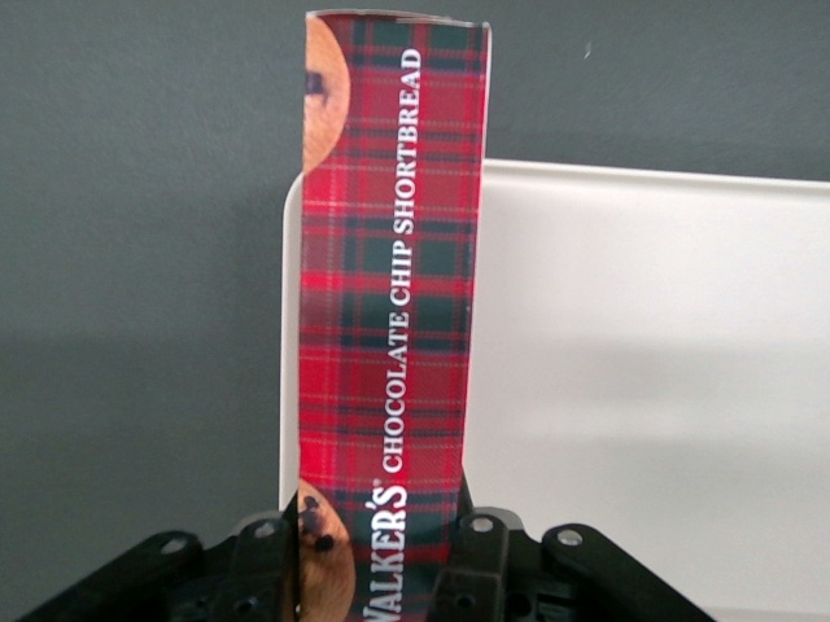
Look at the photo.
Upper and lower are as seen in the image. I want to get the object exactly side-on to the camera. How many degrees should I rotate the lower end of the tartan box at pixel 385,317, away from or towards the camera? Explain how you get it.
Ends: lower 376,620; upper 393,13
Axis, upper to lower (right, down, forward): (-0.03, 1.00, 0.07)
Result: turn it towards the camera by 6°
